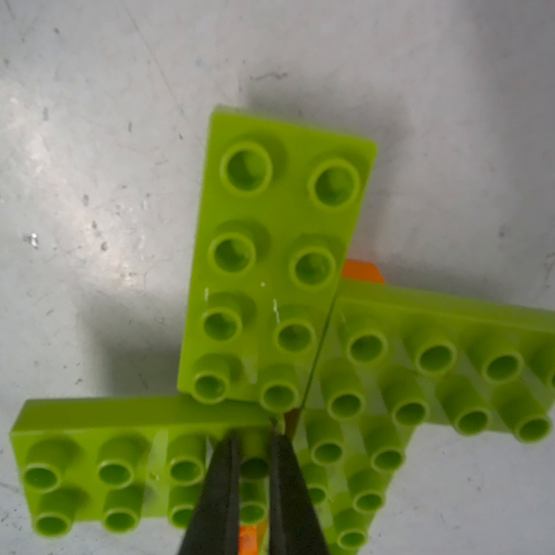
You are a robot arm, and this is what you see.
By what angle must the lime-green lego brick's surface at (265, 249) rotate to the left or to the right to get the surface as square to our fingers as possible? Turn it 4 deg left
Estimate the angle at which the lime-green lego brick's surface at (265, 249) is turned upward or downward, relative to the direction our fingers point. 4 deg up
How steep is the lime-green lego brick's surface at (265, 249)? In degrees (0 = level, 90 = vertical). 3 deg
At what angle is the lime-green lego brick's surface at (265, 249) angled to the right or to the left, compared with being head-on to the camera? 5 deg right
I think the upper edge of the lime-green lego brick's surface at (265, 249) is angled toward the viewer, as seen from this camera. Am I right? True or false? True
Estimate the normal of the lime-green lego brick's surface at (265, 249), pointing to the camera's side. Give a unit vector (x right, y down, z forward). (0.10, 0.47, -0.88)
